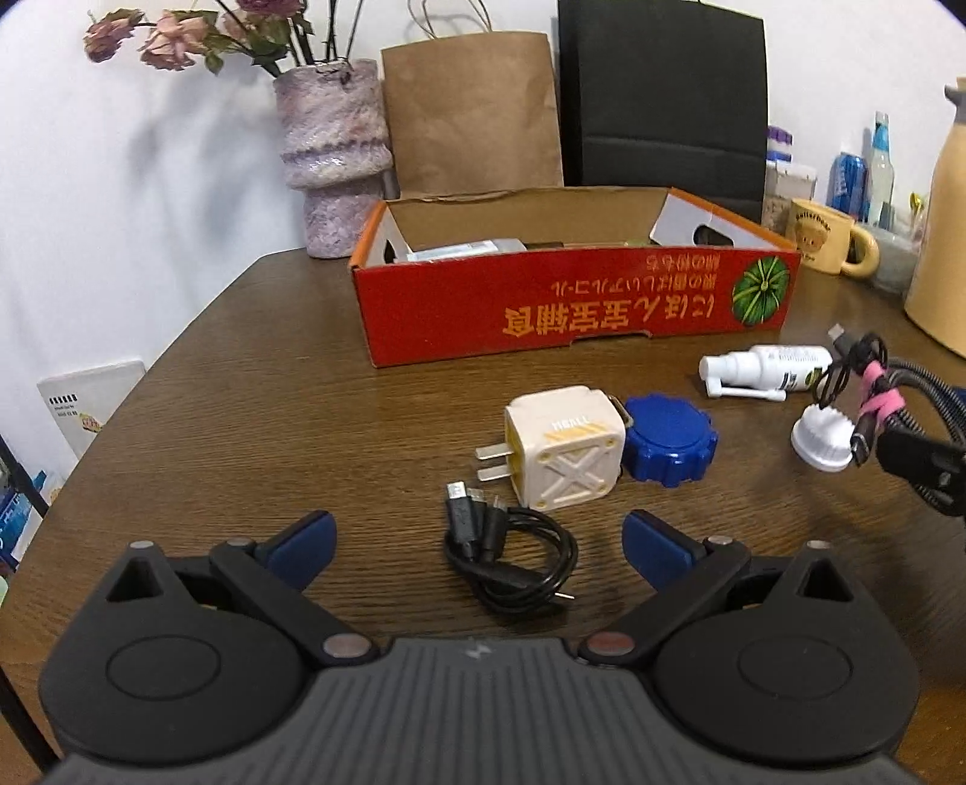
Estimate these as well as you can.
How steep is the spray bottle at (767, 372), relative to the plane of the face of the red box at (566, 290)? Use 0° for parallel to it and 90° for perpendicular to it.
8 degrees

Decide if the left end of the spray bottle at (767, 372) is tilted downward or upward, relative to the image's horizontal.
Down

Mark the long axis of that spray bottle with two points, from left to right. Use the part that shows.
(700, 381) and (832, 362)

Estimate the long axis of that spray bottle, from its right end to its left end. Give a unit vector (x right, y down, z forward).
[-0.98, 0.14, 0.13]

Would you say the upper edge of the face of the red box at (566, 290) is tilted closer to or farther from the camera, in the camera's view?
Closer

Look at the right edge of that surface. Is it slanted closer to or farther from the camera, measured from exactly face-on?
Farther

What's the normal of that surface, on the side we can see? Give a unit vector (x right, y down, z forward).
[0.13, 0.62, -0.78]

